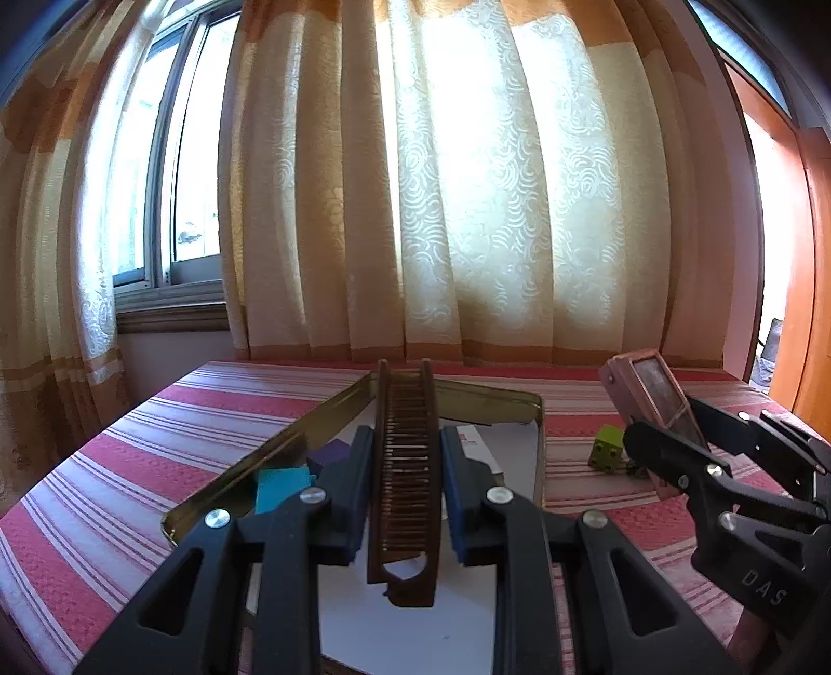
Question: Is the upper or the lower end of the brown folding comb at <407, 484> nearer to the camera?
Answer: lower

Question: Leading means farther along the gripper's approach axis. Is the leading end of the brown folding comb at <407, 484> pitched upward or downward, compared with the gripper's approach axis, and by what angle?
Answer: 32° up

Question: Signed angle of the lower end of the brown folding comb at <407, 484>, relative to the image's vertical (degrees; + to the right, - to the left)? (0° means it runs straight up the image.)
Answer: -1

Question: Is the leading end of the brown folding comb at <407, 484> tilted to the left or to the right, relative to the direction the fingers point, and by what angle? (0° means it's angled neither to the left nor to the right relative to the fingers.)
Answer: 2° right

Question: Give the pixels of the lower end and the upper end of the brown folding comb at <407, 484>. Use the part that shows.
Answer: <403, 607> and <409, 360>

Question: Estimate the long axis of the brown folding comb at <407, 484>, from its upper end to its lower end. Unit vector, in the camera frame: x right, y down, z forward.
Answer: x=0.00, y=0.70, z=-0.71

